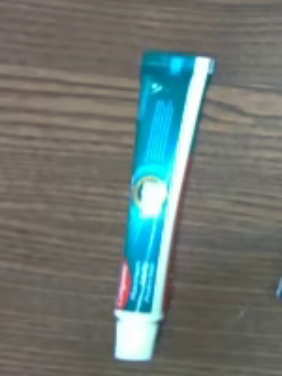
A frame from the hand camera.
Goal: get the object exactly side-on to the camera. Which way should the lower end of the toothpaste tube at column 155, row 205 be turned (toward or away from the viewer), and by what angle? turn it 6° away from the viewer
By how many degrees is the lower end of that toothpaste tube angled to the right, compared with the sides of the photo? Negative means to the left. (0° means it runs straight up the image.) -9
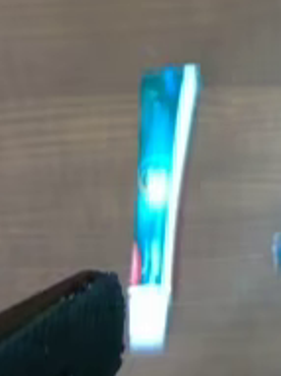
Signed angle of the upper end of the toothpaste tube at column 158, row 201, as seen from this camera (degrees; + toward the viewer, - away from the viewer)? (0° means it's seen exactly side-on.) -5
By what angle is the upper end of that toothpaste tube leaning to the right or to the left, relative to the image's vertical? 5° to the right
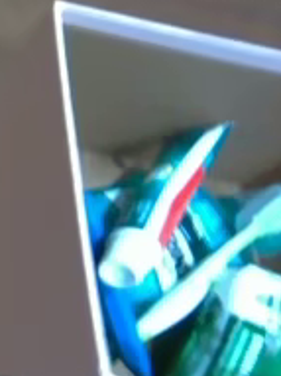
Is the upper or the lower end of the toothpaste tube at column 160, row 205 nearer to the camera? the lower end
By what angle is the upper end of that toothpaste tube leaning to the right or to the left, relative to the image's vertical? 31° to the right
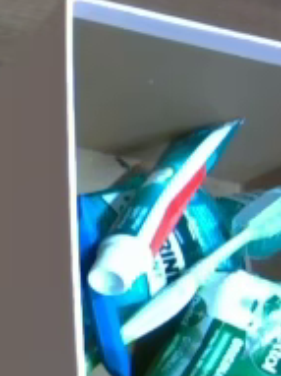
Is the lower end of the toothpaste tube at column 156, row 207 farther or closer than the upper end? closer
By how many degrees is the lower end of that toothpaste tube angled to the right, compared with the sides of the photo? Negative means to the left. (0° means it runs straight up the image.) -34
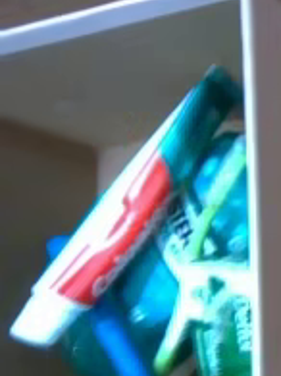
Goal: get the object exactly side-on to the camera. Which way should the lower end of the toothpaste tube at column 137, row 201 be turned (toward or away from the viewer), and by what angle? turn it 5° toward the viewer
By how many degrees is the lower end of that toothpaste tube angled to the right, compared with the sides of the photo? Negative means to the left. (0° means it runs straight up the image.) -37
